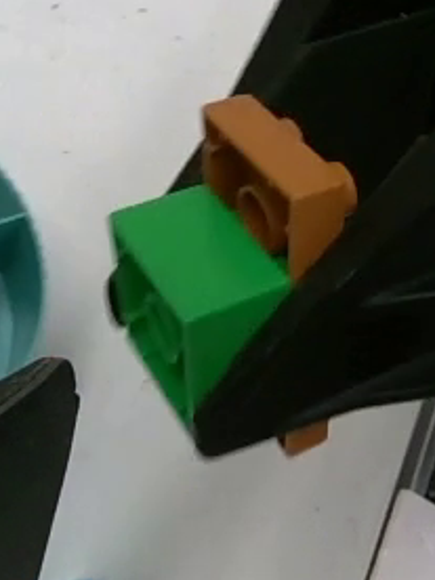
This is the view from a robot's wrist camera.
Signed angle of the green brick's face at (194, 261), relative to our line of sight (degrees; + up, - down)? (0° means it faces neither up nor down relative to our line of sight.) 46
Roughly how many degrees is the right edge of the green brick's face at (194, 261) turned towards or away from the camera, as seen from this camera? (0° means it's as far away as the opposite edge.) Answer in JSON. {"direction": "towards", "degrees": 8}
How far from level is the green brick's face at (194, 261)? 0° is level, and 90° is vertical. 35 degrees
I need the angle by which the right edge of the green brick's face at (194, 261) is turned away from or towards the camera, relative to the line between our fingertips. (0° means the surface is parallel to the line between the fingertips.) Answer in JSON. {"direction": "none", "degrees": 0}
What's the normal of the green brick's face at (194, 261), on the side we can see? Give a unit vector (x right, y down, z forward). [-0.07, -0.69, -0.72]
